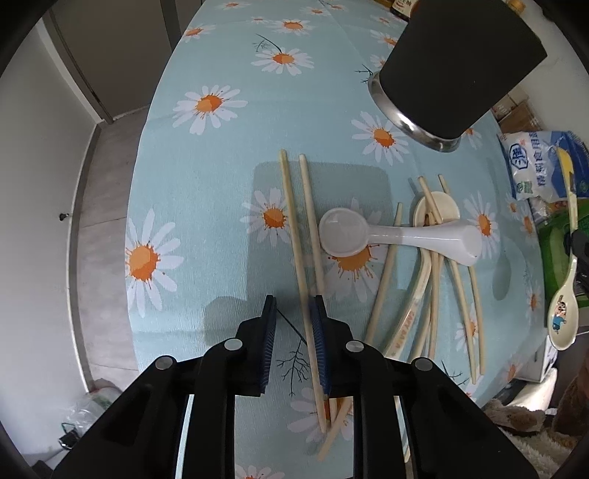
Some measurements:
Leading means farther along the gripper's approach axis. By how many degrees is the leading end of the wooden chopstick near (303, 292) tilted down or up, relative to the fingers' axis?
64° up.
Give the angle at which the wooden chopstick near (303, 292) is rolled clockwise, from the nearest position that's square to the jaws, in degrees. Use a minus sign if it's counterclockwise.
-9
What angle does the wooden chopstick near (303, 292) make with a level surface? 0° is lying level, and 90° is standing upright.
0°.
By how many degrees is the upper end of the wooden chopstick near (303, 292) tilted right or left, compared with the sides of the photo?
8° left.
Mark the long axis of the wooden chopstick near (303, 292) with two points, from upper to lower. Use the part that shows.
(282, 149) and (323, 432)
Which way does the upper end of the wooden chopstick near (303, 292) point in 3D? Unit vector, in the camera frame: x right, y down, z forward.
(-0.14, -0.97, 0.21)
